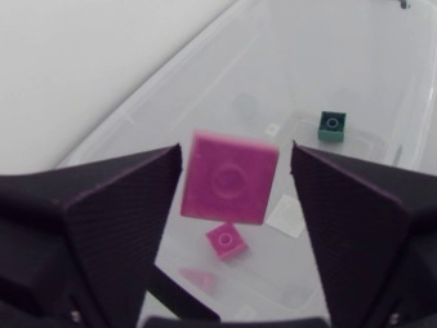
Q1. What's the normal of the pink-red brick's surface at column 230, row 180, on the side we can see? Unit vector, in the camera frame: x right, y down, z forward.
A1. (-0.01, 0.26, -0.97)

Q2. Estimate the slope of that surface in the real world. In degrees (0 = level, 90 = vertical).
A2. 49 degrees

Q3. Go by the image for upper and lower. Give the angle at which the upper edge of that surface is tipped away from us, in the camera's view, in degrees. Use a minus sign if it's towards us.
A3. -18

